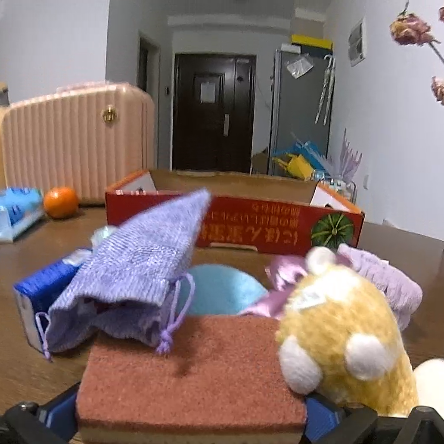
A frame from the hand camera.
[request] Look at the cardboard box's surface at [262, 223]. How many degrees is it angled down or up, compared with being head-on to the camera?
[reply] down by 19 degrees
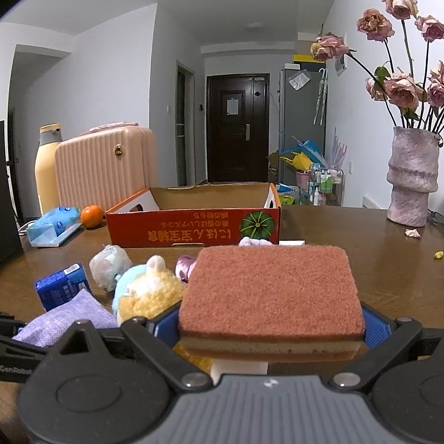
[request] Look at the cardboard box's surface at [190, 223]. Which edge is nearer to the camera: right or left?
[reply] the right edge
